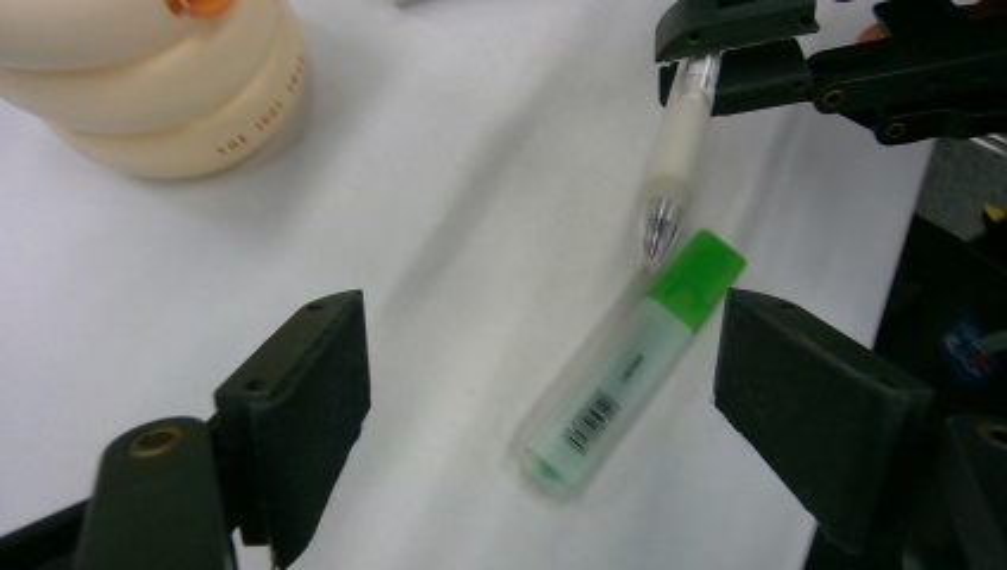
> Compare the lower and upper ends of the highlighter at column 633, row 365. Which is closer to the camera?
lower
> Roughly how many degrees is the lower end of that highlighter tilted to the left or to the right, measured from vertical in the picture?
left by 38°
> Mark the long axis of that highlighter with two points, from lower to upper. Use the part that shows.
column 541, row 485 and column 727, row 243
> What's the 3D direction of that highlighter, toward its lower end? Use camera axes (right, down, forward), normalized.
(-0.65, 0.72, -0.24)
